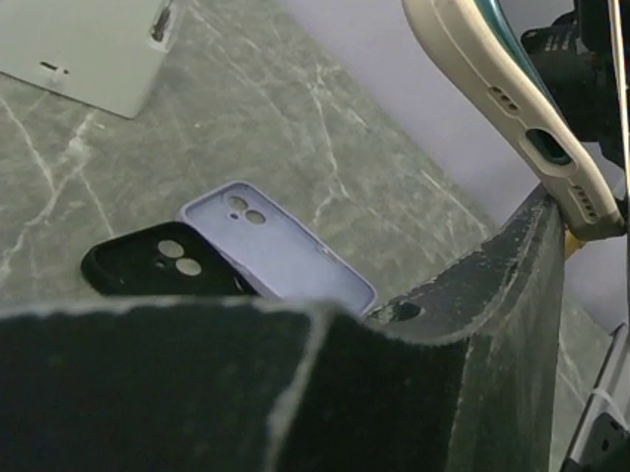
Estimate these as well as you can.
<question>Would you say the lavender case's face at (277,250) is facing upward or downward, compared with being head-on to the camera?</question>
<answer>up</answer>
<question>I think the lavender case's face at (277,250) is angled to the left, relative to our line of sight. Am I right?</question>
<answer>no</answer>
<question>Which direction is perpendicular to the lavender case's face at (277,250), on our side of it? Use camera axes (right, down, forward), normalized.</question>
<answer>(0.47, -0.64, -0.60)</answer>
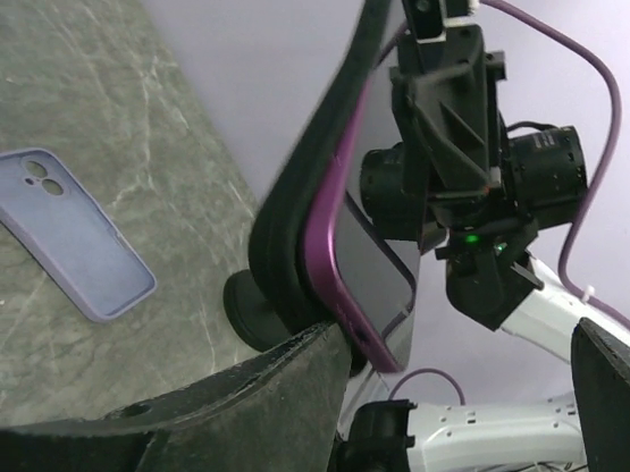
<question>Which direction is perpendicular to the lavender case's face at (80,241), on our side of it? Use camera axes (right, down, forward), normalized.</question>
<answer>(0.79, -0.43, -0.44)</answer>
